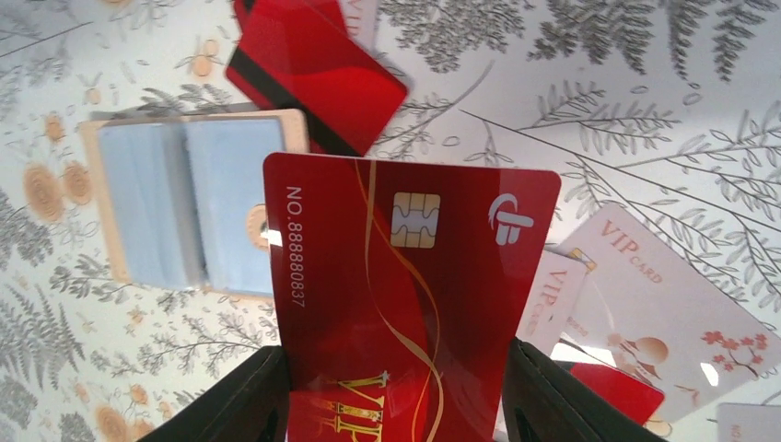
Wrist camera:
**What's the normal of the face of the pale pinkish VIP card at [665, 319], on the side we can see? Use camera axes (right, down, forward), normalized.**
(-0.36, 0.24, -0.90)

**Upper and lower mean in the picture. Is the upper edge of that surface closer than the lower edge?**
yes

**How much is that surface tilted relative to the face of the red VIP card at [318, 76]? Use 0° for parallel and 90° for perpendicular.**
1 degree

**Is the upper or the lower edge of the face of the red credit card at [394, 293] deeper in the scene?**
the lower edge

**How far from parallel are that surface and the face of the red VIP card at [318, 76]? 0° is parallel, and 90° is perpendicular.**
22 degrees

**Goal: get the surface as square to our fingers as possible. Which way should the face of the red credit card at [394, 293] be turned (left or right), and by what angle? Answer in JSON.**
{"turn": "left", "degrees": 1}

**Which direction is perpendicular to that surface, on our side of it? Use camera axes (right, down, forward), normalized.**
(-0.01, 0.39, -0.92)

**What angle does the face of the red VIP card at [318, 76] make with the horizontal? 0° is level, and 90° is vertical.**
1 degree

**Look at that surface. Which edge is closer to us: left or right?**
the right edge

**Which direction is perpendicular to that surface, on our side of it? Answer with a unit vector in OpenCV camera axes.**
(-0.35, 0.22, -0.91)

